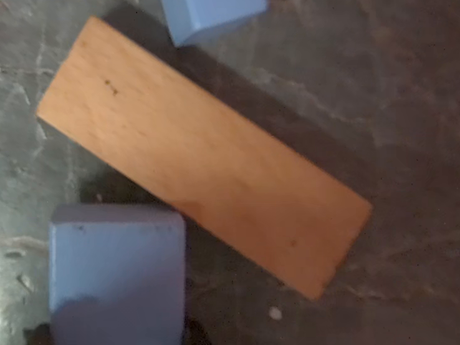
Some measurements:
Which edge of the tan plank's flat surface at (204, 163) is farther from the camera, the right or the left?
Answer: right
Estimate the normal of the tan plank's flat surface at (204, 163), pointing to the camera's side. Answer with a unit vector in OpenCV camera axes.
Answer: (0.25, 0.16, -0.95)
